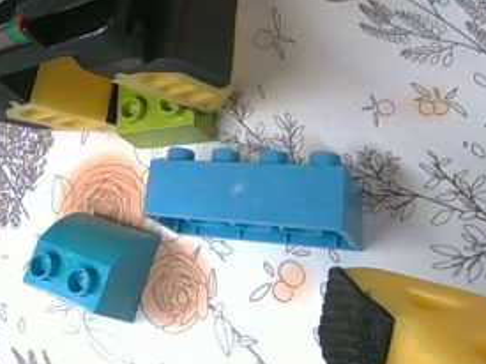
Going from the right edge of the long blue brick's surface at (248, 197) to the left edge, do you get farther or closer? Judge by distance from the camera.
Farther
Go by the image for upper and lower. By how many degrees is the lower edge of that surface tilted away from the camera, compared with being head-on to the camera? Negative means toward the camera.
-14
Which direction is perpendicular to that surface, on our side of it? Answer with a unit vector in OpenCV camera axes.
x=-0.30, y=-0.25, z=-0.92
